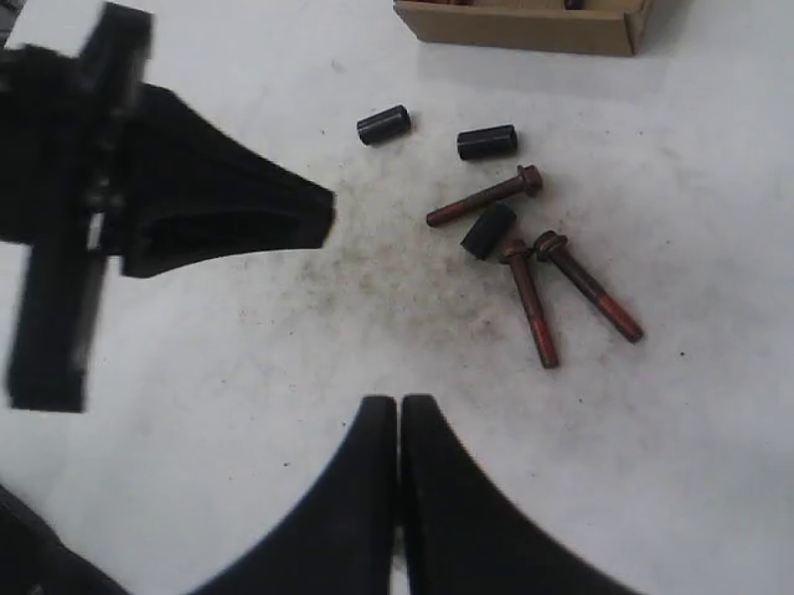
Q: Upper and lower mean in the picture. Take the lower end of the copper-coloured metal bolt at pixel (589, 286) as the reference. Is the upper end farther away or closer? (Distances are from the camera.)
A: Farther away.
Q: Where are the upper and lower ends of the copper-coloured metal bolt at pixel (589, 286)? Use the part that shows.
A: (540, 235) and (640, 340)
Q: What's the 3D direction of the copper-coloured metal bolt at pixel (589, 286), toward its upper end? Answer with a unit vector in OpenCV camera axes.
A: x=-0.54, y=-0.73, z=0.42
